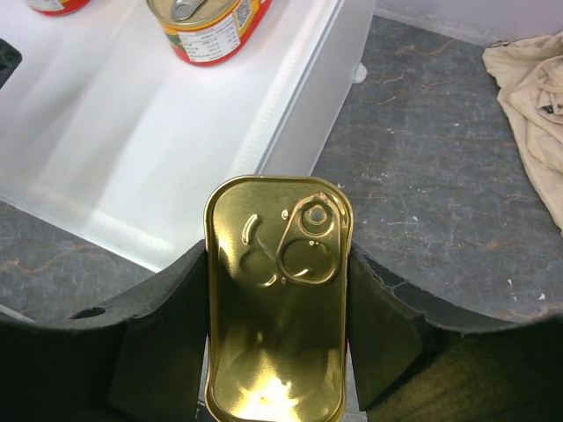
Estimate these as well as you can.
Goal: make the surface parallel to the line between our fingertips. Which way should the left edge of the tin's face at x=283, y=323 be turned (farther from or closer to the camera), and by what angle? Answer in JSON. {"turn": "closer", "degrees": 4}
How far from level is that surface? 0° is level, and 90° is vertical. 13°
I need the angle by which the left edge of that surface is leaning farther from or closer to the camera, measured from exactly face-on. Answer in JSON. {"direction": "farther", "degrees": 4}
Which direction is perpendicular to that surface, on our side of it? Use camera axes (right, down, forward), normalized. [-0.06, -0.01, -1.00]
